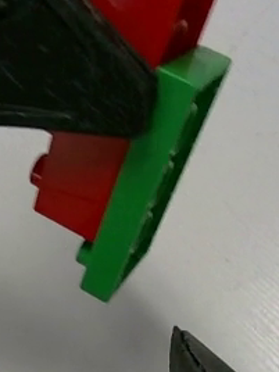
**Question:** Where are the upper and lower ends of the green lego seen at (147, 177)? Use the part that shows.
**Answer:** (206, 47) and (93, 296)

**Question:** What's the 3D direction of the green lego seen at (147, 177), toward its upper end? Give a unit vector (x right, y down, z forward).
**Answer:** x=0.38, y=-0.84, z=-0.39

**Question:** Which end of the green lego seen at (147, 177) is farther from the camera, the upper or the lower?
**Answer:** lower

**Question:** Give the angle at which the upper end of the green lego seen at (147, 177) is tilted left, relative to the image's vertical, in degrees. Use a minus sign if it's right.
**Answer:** -25

